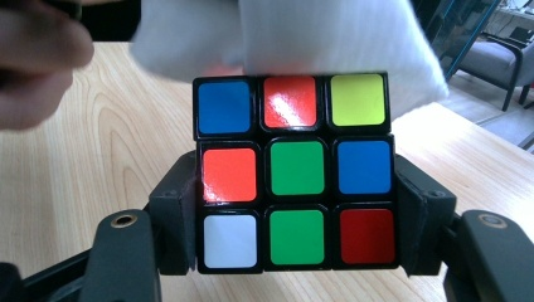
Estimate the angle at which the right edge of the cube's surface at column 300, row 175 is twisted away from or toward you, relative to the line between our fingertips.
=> 2 degrees toward me
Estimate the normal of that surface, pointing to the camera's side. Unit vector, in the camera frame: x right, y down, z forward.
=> (-0.03, -0.04, -1.00)
